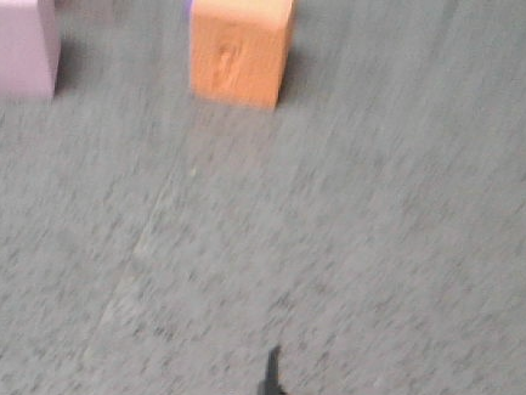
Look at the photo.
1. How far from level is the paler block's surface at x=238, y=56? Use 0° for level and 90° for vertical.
88 degrees
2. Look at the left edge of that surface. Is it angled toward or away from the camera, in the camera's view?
away from the camera
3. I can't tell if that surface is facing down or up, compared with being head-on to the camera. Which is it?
down
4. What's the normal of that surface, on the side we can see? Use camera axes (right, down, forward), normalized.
(-0.16, 0.68, -0.71)
